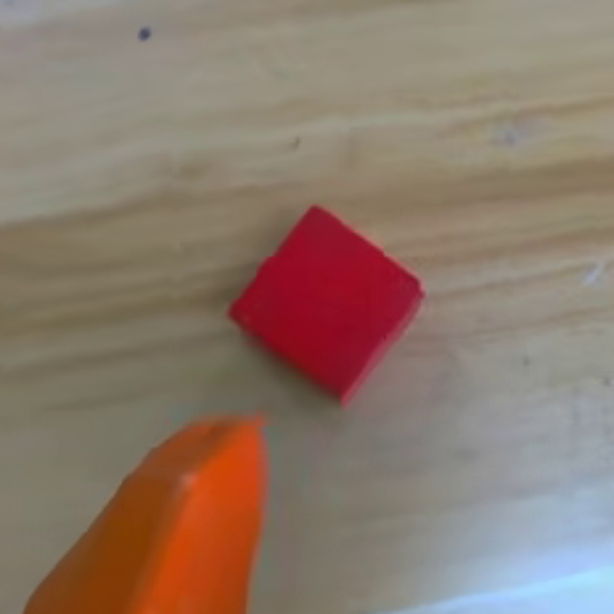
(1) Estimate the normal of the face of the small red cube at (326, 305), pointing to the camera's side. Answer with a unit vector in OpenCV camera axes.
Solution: [-0.08, -0.13, -0.99]
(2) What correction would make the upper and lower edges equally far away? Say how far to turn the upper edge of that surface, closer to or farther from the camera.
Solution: turn it 8 degrees closer to the camera
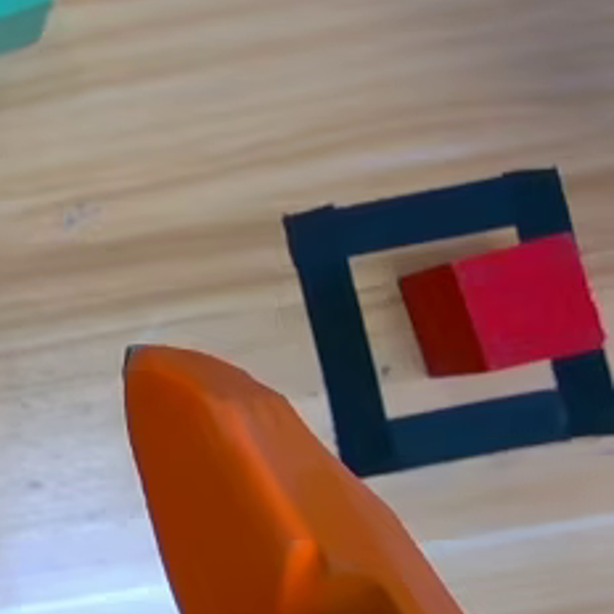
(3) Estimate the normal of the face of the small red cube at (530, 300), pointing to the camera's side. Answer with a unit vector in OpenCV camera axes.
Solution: [0.41, -0.12, -0.91]
